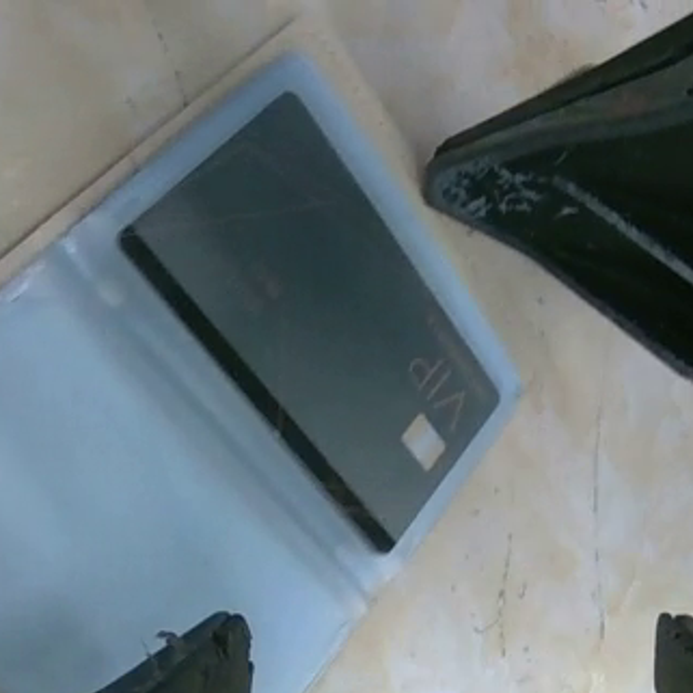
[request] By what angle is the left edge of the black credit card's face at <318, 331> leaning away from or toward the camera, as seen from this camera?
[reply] 34° toward the camera
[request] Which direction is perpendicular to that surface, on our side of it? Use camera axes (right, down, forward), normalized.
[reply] x=0.57, y=-0.13, z=-0.81
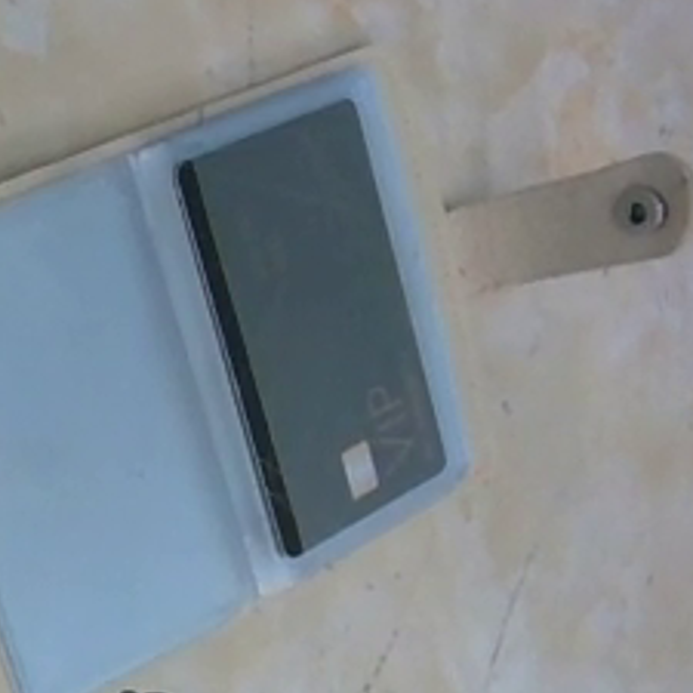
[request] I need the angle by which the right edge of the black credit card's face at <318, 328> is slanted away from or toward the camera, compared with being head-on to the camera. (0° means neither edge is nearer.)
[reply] 48° away from the camera
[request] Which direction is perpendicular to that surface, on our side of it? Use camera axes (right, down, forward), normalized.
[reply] x=0.75, y=-0.08, z=-0.65
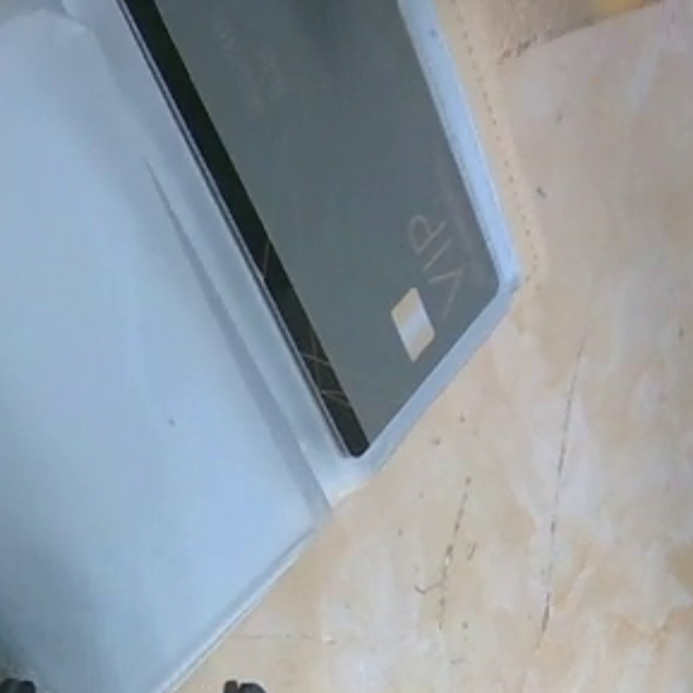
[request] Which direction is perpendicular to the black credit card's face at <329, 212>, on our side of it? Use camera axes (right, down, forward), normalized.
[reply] x=0.76, y=-0.02, z=-0.65
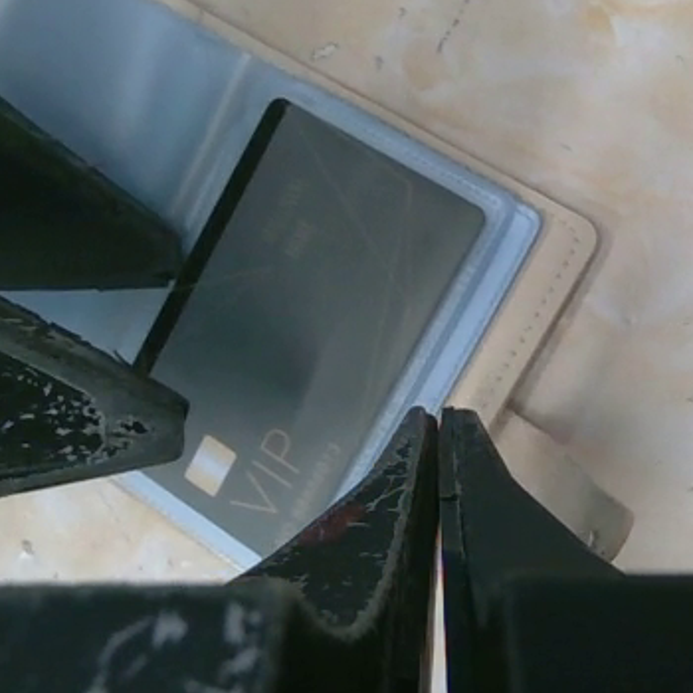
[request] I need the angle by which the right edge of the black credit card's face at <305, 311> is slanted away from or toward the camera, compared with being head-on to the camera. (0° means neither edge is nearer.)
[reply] 22° toward the camera
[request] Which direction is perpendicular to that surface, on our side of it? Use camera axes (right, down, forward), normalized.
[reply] x=-0.33, y=0.00, z=-0.95
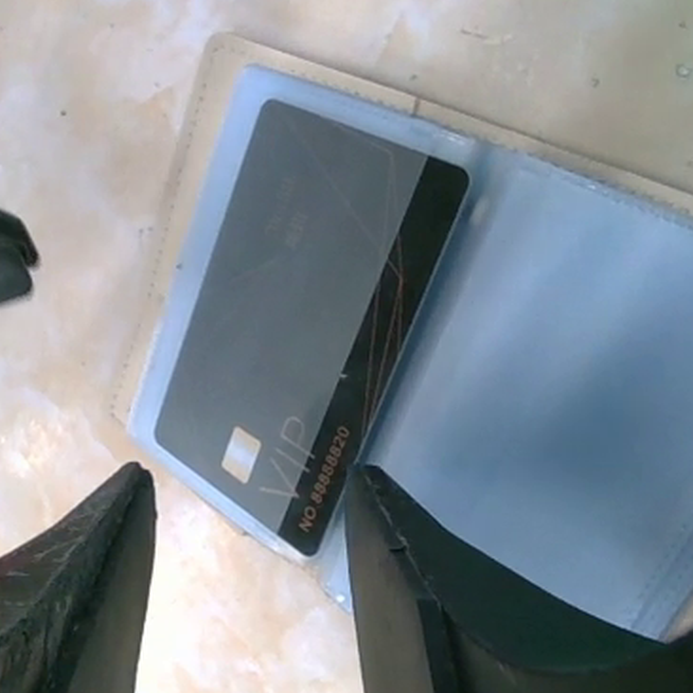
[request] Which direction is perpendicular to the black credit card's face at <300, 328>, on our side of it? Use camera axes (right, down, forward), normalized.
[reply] x=-0.55, y=-0.01, z=-0.84
